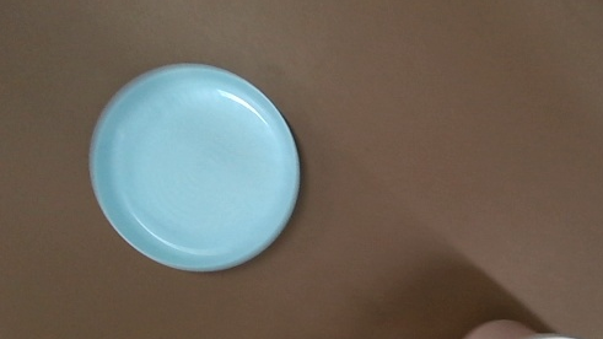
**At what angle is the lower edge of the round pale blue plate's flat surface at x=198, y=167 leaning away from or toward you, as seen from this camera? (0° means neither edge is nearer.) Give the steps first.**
Normal (right, down, forward): (-0.13, -0.04, -0.99)
Result: 2 deg toward

